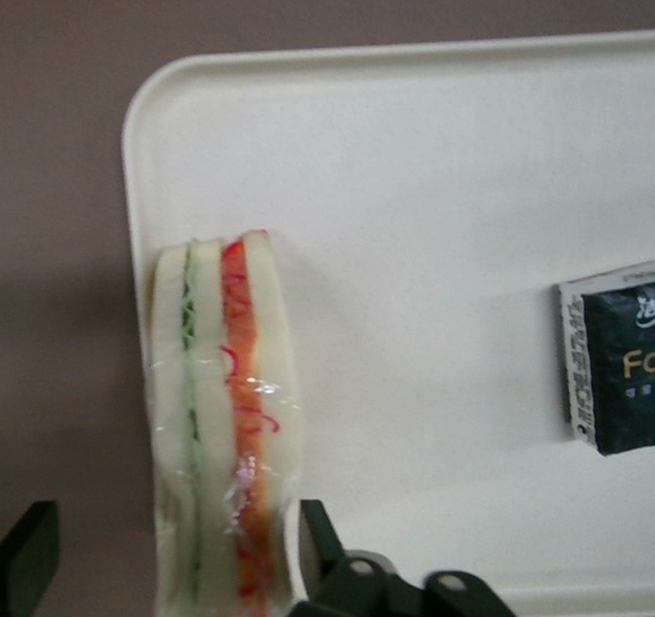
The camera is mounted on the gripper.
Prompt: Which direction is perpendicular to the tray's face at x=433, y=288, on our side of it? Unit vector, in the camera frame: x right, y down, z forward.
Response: [0.17, 0.17, -0.97]

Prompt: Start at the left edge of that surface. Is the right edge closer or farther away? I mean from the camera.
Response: Farther away

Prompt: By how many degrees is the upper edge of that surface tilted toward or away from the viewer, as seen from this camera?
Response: Toward the viewer by 8°

